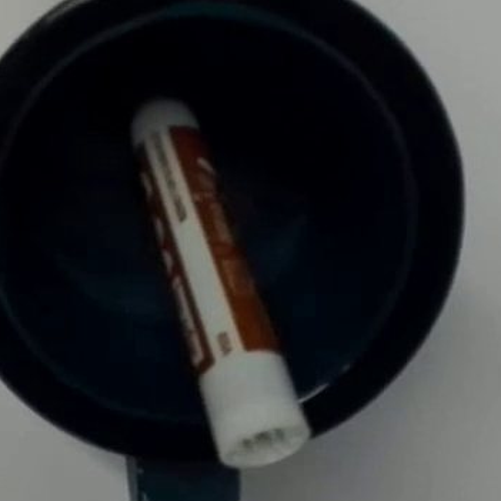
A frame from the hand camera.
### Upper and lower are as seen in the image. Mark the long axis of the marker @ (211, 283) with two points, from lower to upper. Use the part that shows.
(268, 464) and (153, 102)

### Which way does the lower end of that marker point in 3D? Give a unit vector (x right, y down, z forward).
[0.28, 0.78, -0.56]

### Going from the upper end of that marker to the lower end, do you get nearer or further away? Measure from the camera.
Nearer.

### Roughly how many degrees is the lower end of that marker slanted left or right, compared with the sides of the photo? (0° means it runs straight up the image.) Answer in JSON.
{"direction": "right", "degrees": 18}

